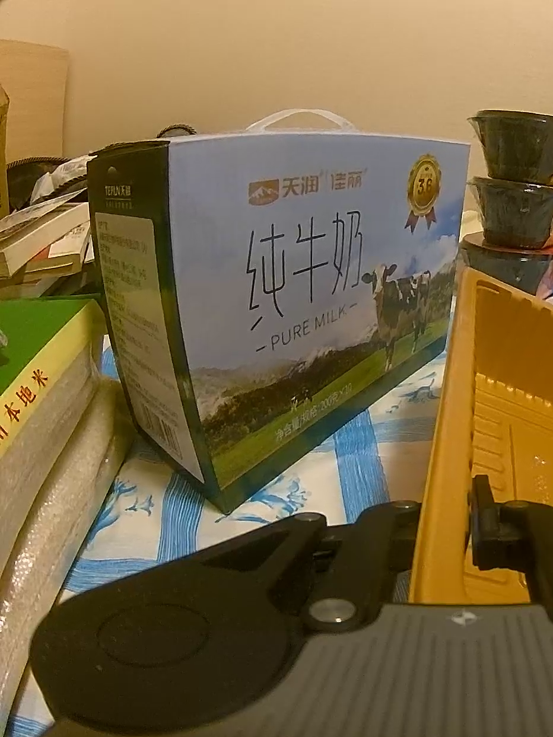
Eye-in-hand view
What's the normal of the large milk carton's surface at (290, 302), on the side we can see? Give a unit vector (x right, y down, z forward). x=0.67, y=0.31, z=-0.68
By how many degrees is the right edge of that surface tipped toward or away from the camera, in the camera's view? Away by 44°.
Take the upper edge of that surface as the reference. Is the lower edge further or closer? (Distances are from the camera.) Further.
